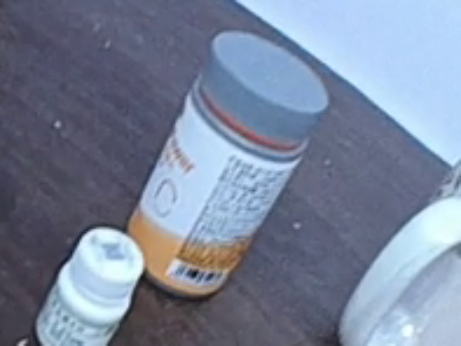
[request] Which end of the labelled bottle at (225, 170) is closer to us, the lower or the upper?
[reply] upper
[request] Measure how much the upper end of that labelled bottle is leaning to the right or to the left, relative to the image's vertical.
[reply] 27° right
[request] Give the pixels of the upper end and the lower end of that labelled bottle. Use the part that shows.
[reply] (282, 49) and (163, 288)
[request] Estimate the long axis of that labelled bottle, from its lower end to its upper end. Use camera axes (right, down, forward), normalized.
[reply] [0.43, -0.77, -0.48]
